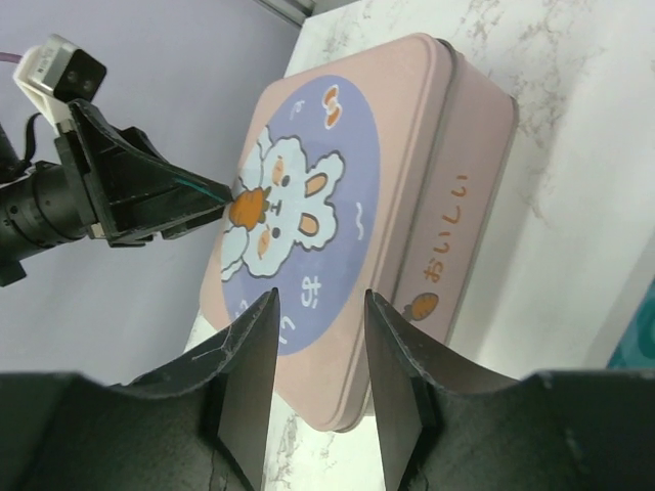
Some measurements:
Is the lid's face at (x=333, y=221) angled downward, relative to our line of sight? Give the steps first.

Normal (right, down, forward): x=-0.77, y=-0.20, z=-0.61
Result: no

